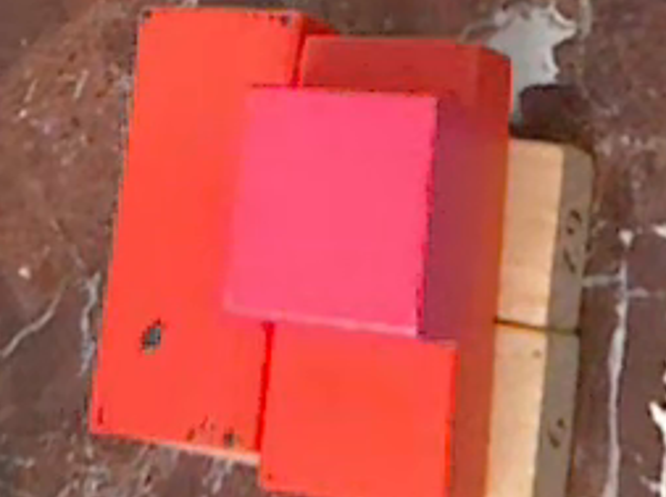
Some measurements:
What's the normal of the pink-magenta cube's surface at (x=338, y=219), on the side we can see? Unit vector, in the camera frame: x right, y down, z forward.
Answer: [-0.44, -0.07, -0.89]
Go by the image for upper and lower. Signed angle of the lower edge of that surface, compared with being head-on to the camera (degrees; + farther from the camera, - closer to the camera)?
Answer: -5
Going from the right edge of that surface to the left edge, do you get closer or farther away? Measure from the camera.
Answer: farther away
